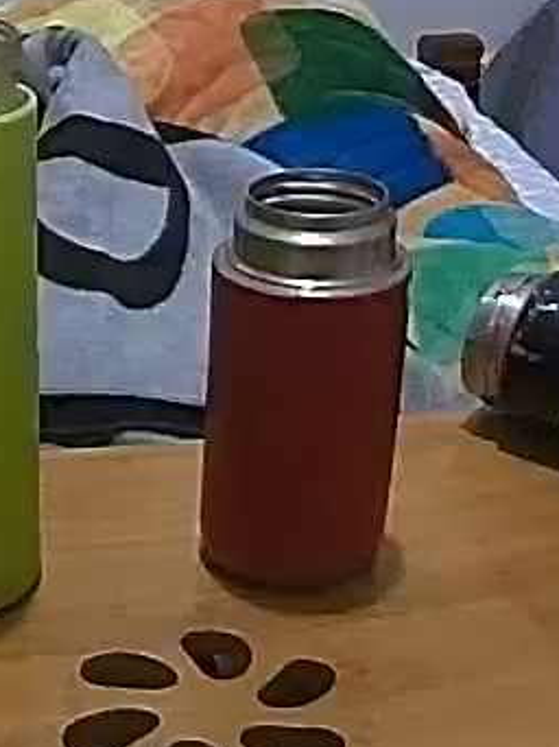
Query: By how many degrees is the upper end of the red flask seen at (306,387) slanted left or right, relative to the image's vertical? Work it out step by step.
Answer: Ends: upper (318,170); lower (287,602)
Result: Right by 4 deg.
